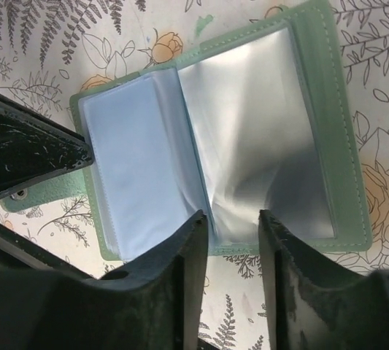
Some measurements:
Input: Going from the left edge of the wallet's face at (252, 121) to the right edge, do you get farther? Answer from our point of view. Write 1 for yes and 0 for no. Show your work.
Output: Normal (right, down, forward): [-0.41, 0.13, -0.90]
Result: 0
